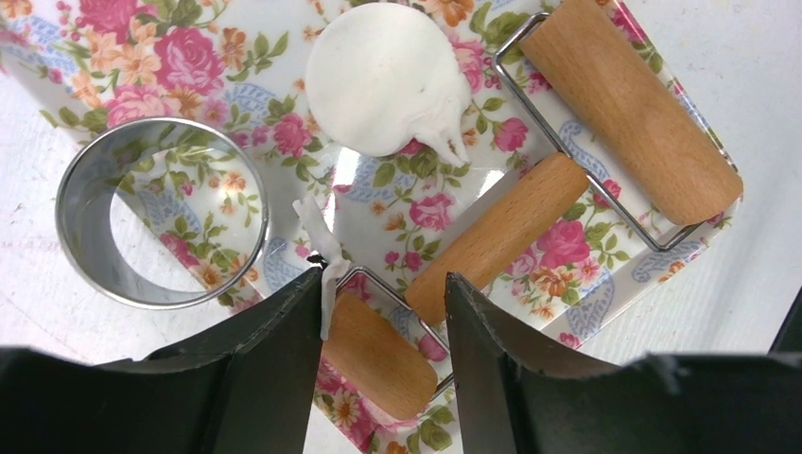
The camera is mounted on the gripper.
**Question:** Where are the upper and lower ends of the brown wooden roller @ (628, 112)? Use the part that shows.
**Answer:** (544, 17) and (718, 213)

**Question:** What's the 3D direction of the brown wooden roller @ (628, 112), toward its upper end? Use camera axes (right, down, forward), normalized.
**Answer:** x=-0.70, y=-0.70, z=-0.09

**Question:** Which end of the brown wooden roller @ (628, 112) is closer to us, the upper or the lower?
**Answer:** Upper.

